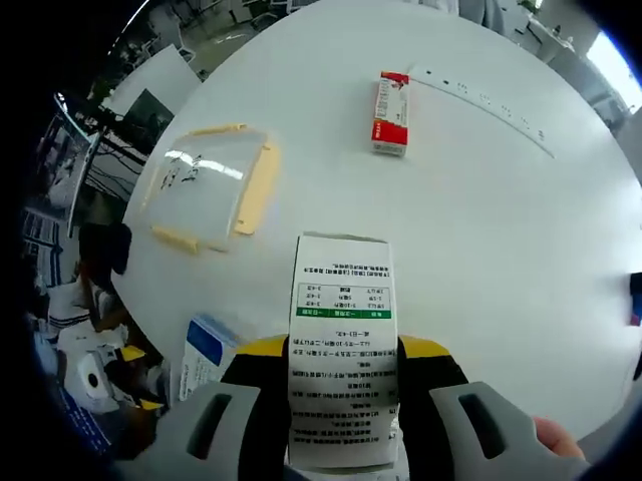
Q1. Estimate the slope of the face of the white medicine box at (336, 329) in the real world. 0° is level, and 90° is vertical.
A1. 18°.

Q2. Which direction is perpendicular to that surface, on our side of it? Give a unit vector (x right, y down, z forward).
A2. [-0.02, -0.44, -0.90]

